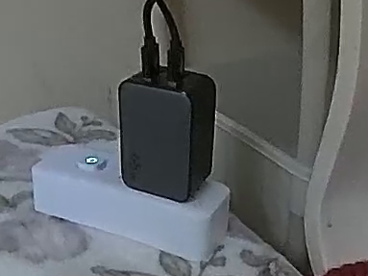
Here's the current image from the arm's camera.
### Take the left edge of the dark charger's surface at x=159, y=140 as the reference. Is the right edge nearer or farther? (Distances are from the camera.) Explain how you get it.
Normal (right, down, forward): (-0.28, 0.38, -0.88)
Result: nearer

